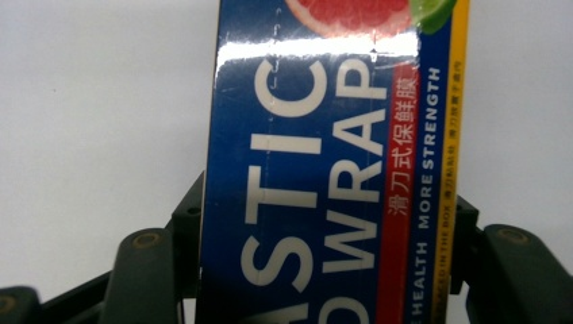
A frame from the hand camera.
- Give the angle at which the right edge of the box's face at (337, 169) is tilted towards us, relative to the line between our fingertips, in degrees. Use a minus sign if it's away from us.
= 3
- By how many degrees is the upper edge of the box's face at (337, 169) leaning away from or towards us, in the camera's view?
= towards by 4°
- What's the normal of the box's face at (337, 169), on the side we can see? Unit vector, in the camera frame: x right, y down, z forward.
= [-0.04, 0.05, -1.00]
